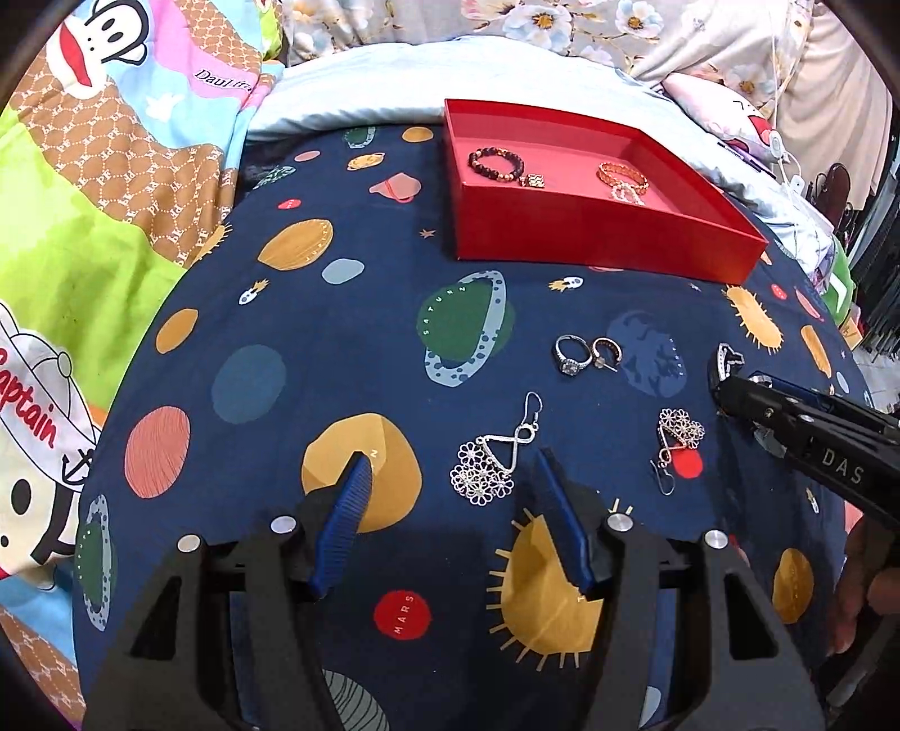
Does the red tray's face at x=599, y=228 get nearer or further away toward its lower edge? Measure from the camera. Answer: Further away.
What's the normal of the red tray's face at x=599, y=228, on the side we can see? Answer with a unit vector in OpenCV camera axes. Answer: (0.05, 0.83, -0.56)
